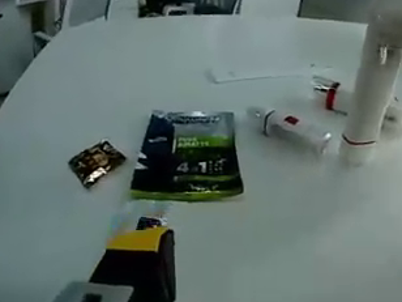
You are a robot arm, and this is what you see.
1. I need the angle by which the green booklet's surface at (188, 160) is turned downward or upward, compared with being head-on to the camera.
50 degrees up.
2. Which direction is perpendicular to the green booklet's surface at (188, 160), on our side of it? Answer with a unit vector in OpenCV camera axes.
[-0.06, -0.78, -0.62]
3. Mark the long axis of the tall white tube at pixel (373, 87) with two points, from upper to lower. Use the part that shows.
(392, 9) and (353, 164)
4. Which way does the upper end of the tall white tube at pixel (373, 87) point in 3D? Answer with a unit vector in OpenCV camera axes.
[-0.08, -0.81, -0.58]
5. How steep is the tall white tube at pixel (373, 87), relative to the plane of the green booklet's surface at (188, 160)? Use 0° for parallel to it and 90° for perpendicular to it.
87 degrees.
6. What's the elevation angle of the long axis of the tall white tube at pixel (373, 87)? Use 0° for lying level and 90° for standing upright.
88 degrees.
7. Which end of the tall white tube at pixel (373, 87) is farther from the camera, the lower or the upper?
Lower.
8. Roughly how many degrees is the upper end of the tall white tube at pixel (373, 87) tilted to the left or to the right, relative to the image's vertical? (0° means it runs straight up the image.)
14 degrees right.
